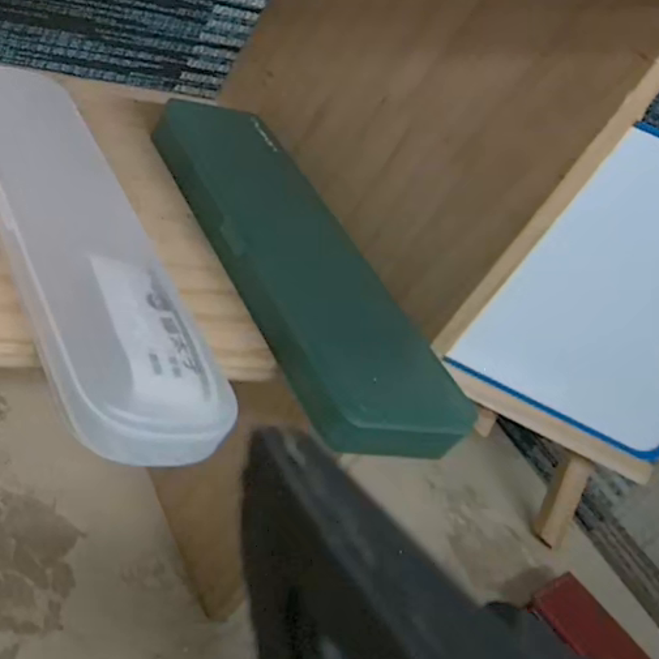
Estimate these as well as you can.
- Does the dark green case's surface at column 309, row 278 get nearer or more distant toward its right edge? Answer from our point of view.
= more distant
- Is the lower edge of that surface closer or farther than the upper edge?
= closer
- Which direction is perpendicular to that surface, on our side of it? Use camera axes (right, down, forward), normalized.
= x=0.44, y=-0.66, z=-0.61
